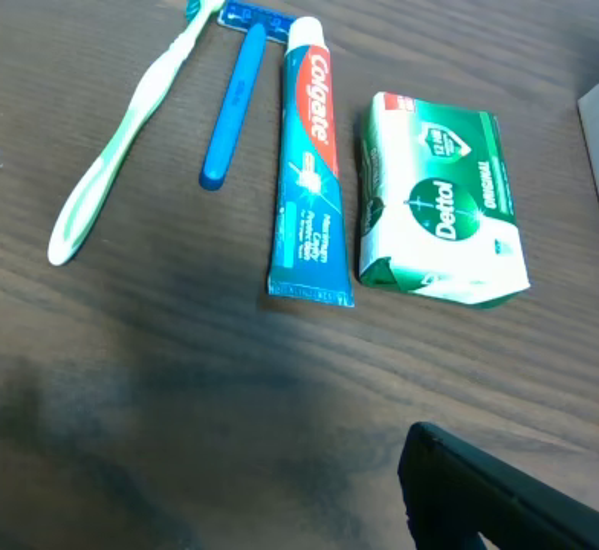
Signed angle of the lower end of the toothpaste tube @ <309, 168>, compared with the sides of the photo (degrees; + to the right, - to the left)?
1
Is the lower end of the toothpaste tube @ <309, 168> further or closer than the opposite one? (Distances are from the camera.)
Closer.
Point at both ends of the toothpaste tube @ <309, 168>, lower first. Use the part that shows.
<310, 306> and <307, 16>
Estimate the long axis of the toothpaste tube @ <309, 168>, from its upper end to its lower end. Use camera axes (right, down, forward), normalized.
x=0.00, y=0.93, z=-0.37
